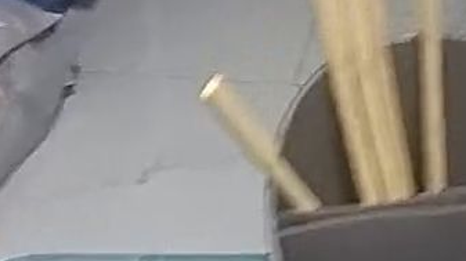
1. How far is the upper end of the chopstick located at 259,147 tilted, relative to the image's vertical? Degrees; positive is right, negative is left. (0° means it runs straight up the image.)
-38
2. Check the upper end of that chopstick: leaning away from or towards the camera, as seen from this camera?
Towards
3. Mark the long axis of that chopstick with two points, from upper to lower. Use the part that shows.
207,80 and 313,213
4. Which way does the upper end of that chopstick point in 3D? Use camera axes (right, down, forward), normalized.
[-0.52, -0.63, -0.58]
